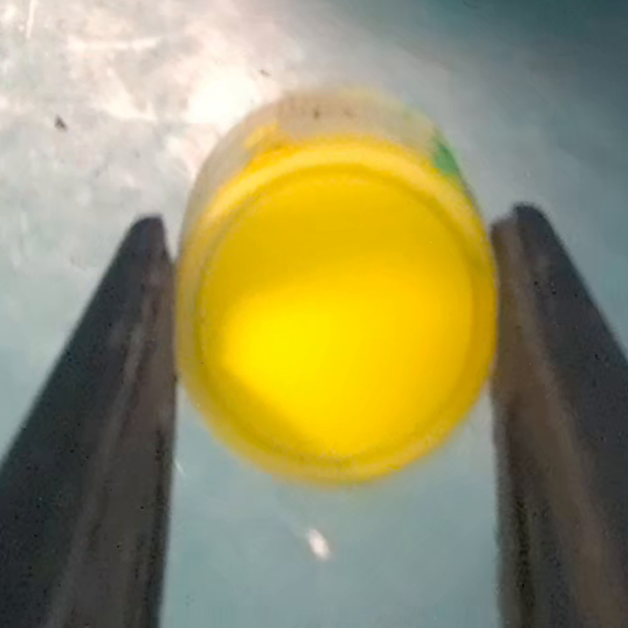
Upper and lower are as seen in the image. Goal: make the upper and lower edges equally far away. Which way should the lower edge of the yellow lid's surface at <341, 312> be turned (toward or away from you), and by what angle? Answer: turn it toward me by 30°
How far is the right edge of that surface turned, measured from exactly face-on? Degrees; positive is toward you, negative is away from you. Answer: -2
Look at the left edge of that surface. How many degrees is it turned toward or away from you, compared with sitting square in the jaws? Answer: 0°
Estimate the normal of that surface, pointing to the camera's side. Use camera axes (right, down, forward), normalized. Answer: (0.00, 0.51, -0.86)
